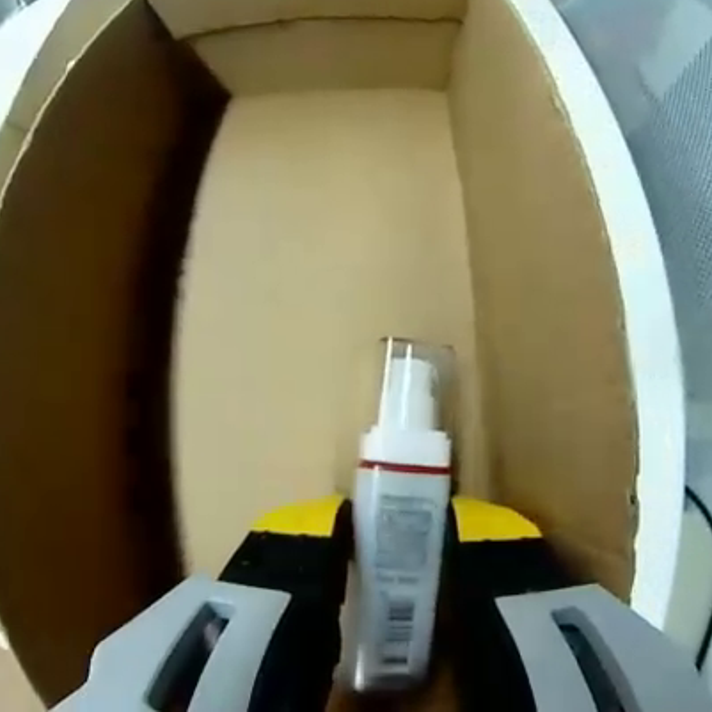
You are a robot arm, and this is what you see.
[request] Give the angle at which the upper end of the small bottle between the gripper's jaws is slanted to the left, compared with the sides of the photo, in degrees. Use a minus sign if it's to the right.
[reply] -4
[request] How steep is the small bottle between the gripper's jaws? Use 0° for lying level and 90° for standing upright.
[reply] 13 degrees
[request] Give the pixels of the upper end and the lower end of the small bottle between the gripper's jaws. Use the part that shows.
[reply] (414,340) and (387,692)
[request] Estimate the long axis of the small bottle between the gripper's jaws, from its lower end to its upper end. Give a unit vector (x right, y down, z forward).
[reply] x=0.12, y=-0.92, z=0.38
